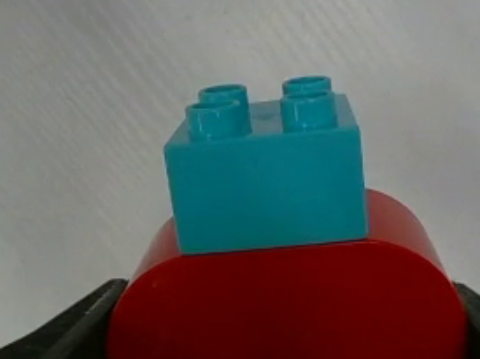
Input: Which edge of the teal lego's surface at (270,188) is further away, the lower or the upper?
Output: the lower edge
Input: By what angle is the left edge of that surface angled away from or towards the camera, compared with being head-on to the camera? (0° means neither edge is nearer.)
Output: 1° away from the camera
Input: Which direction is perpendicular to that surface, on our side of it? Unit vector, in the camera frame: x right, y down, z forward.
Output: [-0.06, 0.27, -0.96]
